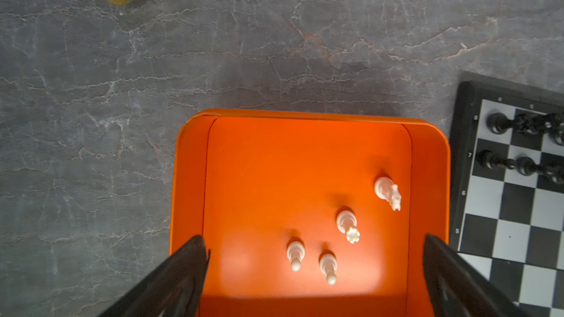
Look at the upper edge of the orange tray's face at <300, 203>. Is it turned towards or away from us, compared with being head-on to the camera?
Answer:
Towards
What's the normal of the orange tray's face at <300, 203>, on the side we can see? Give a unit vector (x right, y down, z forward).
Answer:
x=-0.06, y=0.16, z=-0.99
